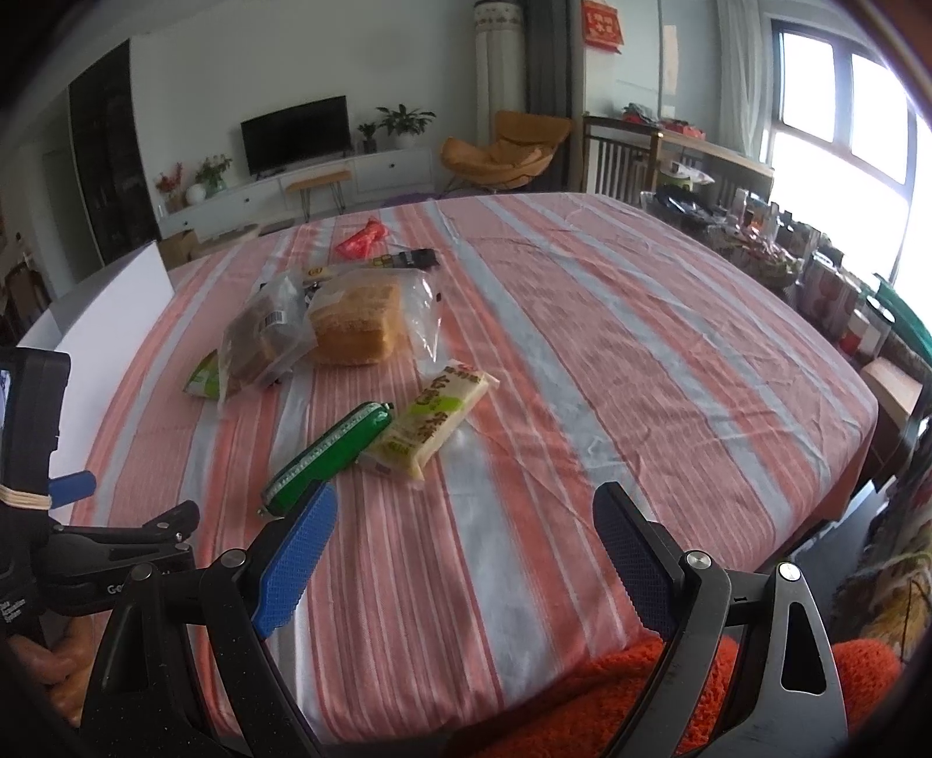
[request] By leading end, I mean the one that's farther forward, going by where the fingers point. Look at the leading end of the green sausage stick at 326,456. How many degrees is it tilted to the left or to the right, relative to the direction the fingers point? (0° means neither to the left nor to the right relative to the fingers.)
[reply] right by 42°
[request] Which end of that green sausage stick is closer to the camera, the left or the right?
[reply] left
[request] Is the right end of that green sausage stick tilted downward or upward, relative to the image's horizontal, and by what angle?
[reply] up by 40°
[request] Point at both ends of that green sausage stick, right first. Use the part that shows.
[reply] 391,402 and 262,509
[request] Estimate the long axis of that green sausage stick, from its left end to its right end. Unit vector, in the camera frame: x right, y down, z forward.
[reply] (0.61, -0.54, 0.58)
